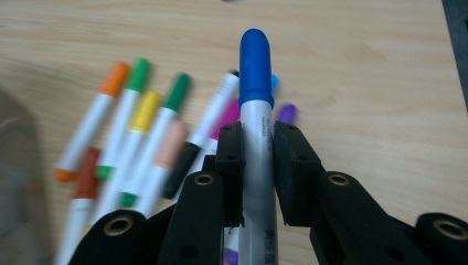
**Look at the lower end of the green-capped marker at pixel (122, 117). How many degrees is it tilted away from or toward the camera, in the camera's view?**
29 degrees toward.

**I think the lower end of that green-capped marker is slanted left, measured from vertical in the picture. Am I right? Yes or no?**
Yes.

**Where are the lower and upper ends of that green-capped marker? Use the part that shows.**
(100, 179) and (144, 58)

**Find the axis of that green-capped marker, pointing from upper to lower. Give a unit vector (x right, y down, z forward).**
[-0.08, 0.87, -0.49]

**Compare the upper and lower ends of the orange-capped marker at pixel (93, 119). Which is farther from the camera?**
Upper.

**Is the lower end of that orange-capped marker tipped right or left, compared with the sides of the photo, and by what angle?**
30 degrees left.

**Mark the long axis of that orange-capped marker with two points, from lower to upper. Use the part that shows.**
(59, 180) and (125, 63)

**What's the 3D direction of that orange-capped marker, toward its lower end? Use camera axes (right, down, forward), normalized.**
[-0.22, 0.87, -0.44]

